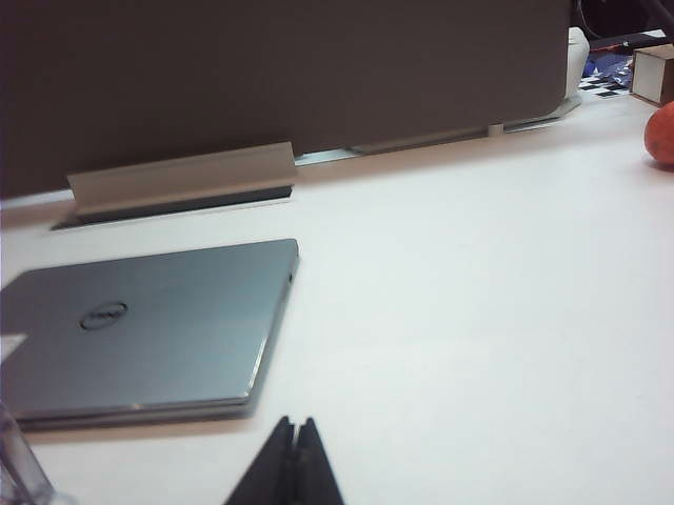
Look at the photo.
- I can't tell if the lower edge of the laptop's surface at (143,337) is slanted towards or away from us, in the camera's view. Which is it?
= towards
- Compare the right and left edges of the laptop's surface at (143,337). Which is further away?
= left
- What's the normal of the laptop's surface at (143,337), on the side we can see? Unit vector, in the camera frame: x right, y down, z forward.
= [-0.16, -0.86, -0.48]
